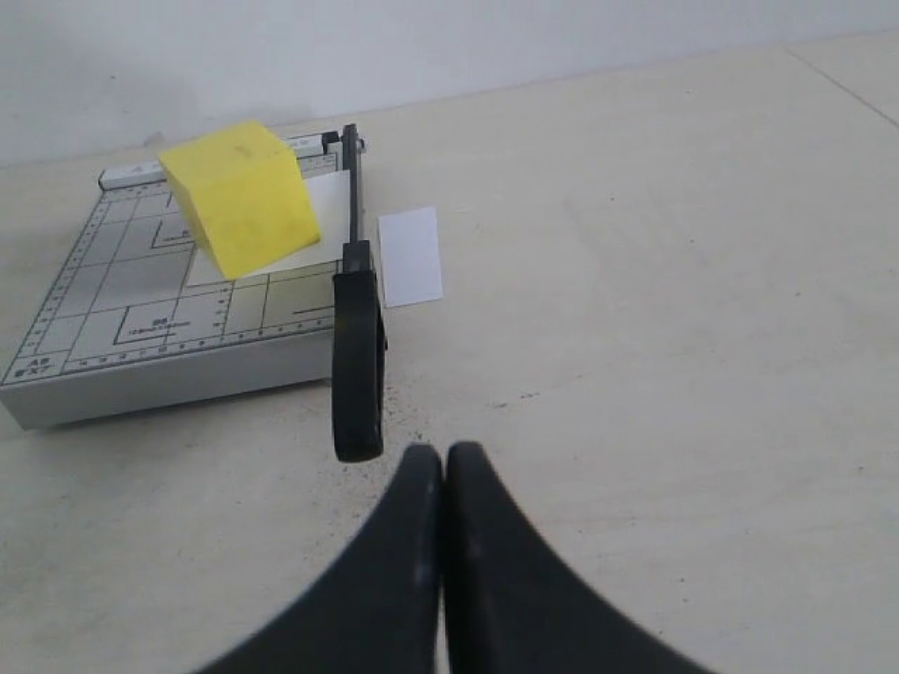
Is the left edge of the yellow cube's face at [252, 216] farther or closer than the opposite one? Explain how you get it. Normal (right, down, forward): (0.55, 0.50, -0.66)
Result: Closer
